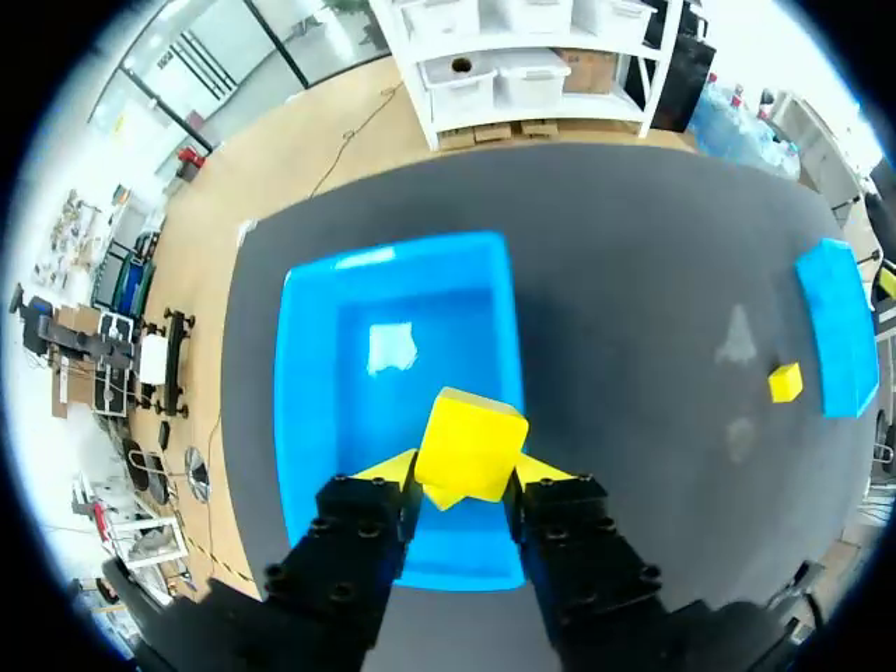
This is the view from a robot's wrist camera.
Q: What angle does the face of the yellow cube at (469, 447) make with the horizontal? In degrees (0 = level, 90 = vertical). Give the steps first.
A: Normal (right, down, forward): x=-0.08, y=-0.05, z=-1.00
Up: x=-0.20, y=-0.24, z=-0.95
Result: 13 deg
